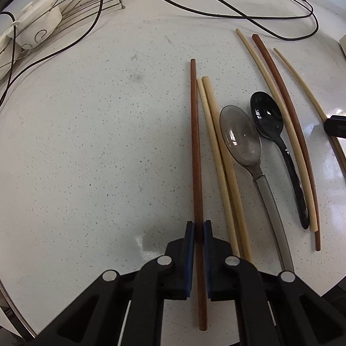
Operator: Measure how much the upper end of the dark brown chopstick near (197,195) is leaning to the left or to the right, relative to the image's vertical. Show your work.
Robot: Ends: upper (193,58); lower (203,330)
Result: Left by 2 deg
